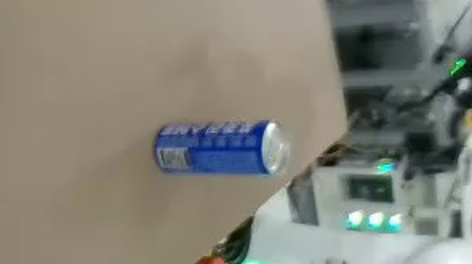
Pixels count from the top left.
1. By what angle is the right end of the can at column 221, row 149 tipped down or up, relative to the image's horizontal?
1° down
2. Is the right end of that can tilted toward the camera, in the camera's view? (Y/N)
Y
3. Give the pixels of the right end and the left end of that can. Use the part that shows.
column 288, row 150 and column 154, row 148
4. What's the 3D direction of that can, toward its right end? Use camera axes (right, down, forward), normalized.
x=0.87, y=-0.02, z=-0.49
